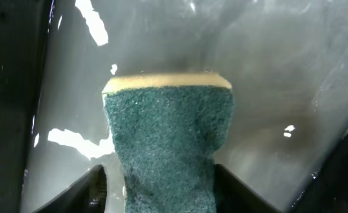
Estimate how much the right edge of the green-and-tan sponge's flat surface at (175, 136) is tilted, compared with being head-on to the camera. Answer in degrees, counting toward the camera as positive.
-4
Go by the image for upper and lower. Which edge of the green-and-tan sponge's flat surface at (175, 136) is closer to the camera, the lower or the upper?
the upper edge
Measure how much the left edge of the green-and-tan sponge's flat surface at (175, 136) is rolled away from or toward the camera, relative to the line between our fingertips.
0 degrees
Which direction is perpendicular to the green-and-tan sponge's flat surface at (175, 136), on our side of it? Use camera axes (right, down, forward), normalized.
x=0.06, y=0.31, z=-0.95
